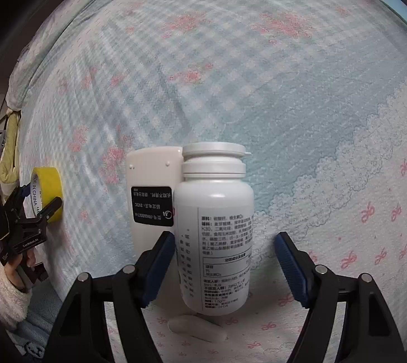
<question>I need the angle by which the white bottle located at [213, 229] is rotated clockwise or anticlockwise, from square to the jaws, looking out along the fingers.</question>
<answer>1 deg clockwise</answer>
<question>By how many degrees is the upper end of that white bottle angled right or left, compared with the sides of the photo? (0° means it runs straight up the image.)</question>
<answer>1 deg right</answer>
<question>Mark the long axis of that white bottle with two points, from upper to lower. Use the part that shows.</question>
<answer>[215, 141] and [213, 315]</answer>
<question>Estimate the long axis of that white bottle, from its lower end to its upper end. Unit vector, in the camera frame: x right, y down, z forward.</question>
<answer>[0.02, -1.00, -0.01]</answer>
